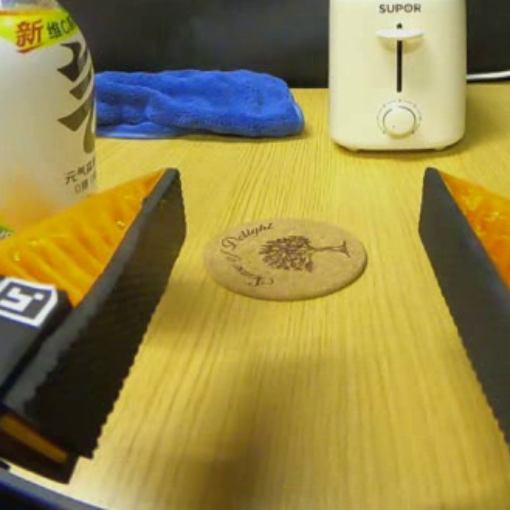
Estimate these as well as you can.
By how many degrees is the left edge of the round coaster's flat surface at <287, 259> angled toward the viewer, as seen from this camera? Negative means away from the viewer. -2
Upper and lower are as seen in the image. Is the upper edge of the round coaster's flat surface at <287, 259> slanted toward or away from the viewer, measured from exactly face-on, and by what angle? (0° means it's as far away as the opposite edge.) 52° away from the viewer
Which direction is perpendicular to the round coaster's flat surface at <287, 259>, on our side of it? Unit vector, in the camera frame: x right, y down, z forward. [-0.04, -0.80, -0.60]
